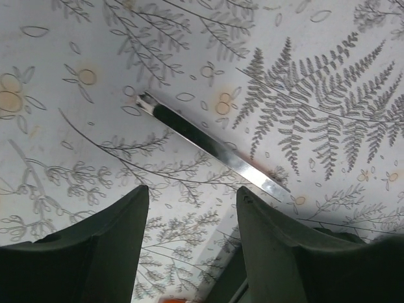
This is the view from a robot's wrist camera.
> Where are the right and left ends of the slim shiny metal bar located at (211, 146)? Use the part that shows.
(285, 197) and (138, 95)
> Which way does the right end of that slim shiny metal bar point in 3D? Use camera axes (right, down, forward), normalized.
x=0.74, y=0.49, z=0.45
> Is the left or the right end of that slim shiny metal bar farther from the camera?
The right end
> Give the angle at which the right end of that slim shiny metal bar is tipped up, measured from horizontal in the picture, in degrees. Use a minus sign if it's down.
-35
